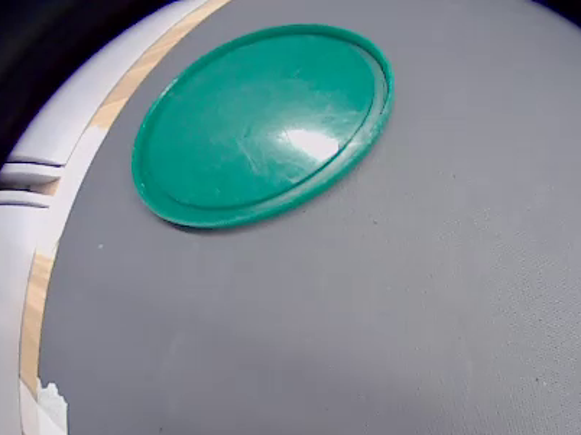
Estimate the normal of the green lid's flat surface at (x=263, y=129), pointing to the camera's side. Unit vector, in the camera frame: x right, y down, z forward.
(-0.27, -0.24, -0.93)
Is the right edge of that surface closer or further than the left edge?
closer
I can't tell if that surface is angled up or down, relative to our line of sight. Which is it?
up
